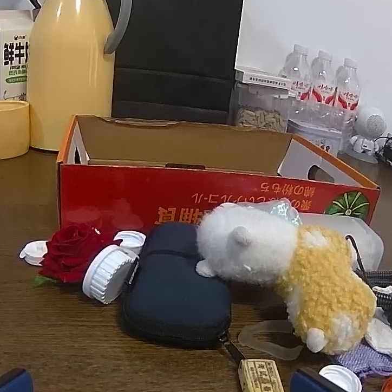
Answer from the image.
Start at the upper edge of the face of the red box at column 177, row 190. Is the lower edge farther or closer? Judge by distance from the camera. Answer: farther
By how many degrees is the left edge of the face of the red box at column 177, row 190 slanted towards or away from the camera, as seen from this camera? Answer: towards by 11 degrees
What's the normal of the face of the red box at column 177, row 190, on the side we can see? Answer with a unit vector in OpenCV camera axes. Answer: [0.21, 0.42, -0.88]
